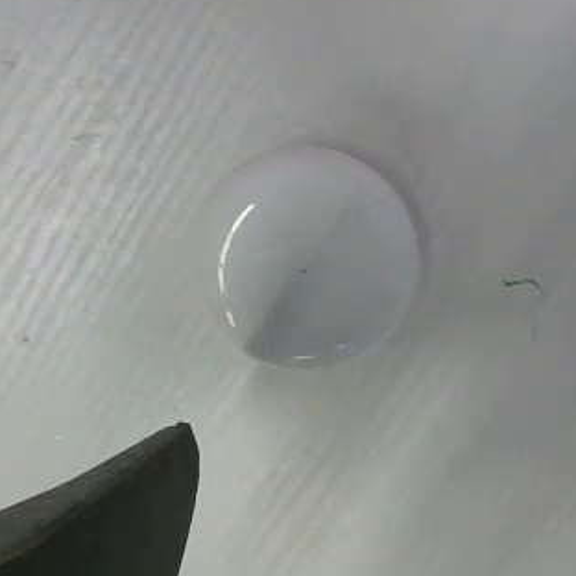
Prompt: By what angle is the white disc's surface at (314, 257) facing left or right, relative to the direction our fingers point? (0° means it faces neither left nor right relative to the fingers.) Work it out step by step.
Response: Normal (right, down, forward): (-0.08, 0.20, -0.98)
Fingers: (0.11, -0.71, 0.69)
Result: Right by 5 deg

